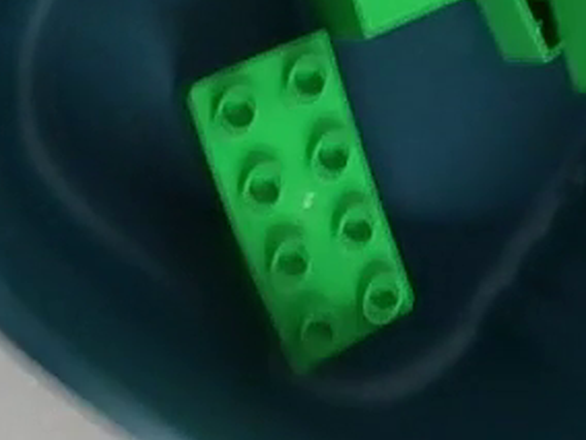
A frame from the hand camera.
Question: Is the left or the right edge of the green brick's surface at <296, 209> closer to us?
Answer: The left edge

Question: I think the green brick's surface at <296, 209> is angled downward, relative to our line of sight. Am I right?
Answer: Yes

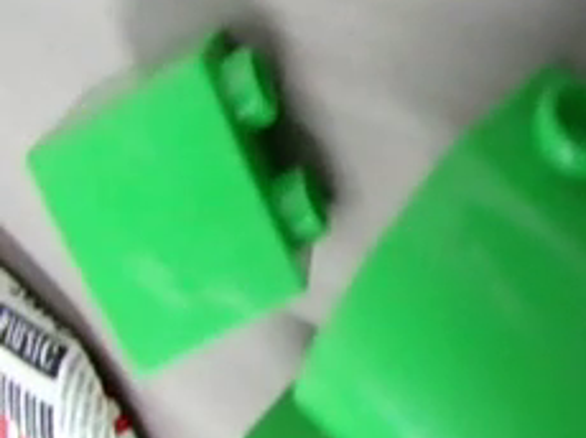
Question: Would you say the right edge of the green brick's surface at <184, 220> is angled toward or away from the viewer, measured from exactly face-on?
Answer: Toward the viewer

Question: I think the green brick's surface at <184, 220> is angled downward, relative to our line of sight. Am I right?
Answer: Yes

